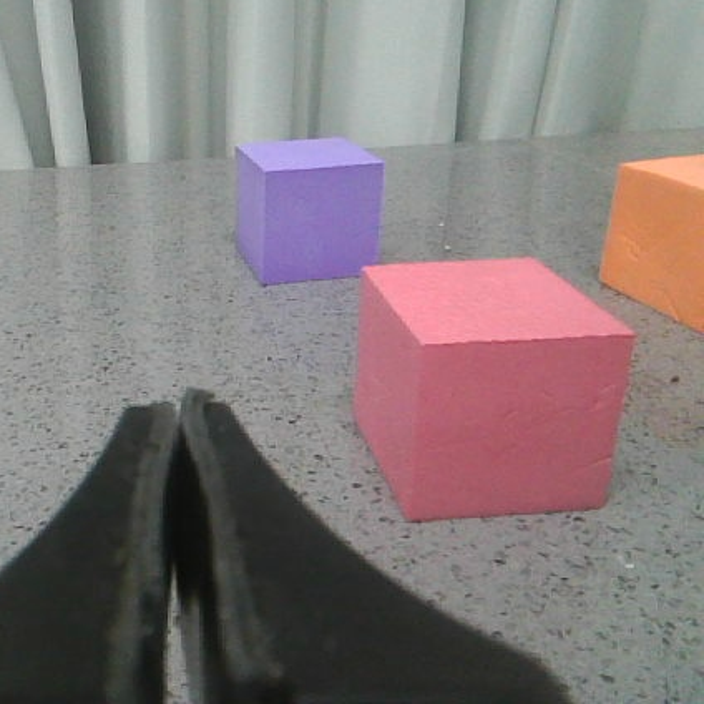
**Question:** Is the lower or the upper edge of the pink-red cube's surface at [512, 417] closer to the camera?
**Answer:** the upper edge

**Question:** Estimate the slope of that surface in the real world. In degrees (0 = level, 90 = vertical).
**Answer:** 90 deg

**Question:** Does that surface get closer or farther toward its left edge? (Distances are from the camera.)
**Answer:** closer

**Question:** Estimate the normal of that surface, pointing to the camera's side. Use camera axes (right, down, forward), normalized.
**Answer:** (0.23, 0.46, -0.86)

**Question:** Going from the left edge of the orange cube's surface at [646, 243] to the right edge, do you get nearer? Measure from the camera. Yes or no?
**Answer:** yes

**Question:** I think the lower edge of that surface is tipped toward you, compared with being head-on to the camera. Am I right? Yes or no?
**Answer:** no

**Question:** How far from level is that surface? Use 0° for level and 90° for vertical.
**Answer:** 87 deg

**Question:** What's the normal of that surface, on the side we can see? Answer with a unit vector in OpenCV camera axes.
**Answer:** (-0.91, 0.18, -0.38)

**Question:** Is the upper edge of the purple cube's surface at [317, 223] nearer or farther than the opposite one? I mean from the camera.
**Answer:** nearer

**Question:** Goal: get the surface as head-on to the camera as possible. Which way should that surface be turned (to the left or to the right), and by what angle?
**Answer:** turn it 19 deg to the left

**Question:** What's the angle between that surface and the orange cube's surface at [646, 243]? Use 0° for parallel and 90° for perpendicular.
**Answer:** 85 deg

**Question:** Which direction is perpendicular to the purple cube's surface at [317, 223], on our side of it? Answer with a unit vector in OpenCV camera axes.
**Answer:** (0.34, 0.45, -0.82)

